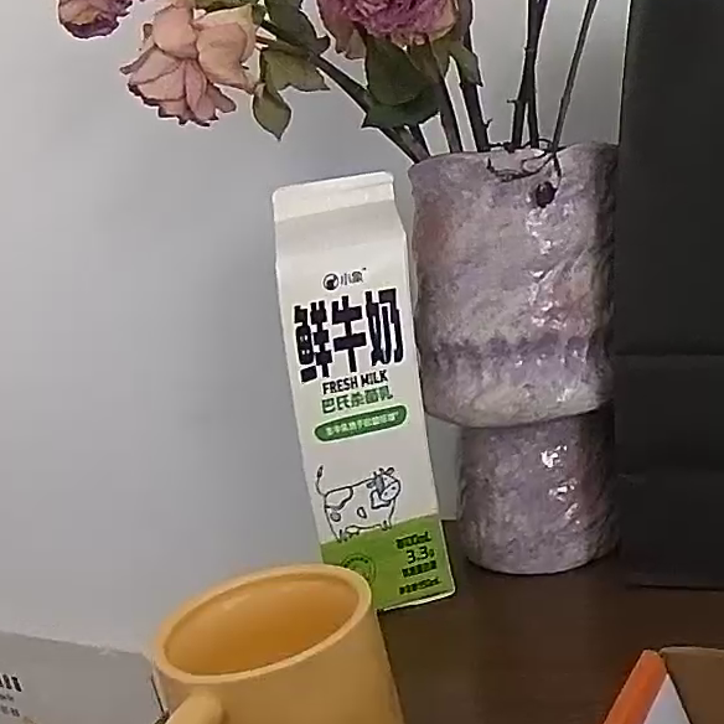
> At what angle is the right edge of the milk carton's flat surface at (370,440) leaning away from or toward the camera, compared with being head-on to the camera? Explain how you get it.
Normal (right, down, forward): x=0.12, y=0.12, z=-0.99
Result: Away by 8°.
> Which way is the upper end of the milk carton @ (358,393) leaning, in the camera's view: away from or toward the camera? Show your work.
Ends: upper (340,176); lower (397,609)
Axis, lower to upper (right, down, forward): x=-0.15, y=-0.98, z=-0.12
Result: Toward.
